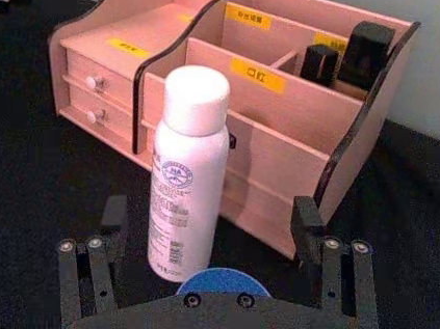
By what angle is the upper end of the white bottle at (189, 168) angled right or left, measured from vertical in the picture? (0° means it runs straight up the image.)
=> 5° right
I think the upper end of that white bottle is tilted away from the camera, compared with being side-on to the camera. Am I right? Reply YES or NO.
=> NO
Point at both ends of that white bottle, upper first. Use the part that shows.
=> (198, 66) and (180, 282)
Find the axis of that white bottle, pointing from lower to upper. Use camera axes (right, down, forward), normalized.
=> x=0.11, y=-0.78, z=-0.61
